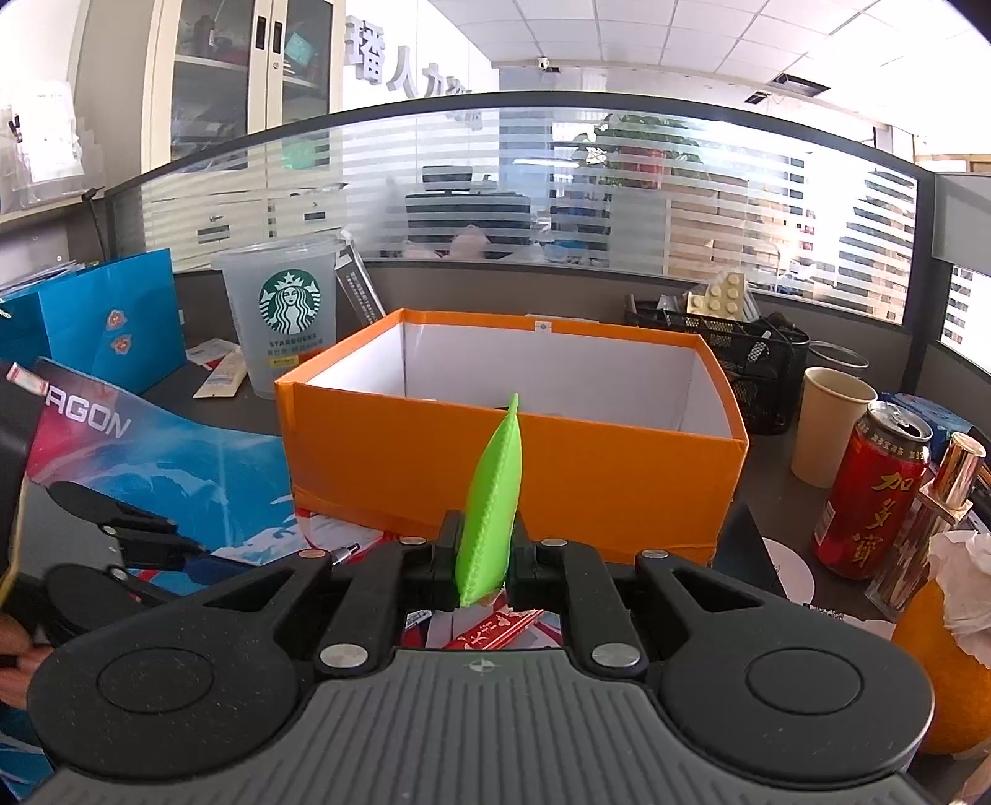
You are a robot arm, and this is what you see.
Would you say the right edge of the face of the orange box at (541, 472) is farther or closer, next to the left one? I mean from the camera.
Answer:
Closer
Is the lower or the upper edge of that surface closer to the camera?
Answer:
Upper
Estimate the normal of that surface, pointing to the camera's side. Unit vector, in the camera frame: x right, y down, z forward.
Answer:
(-0.27, 0.37, -0.89)
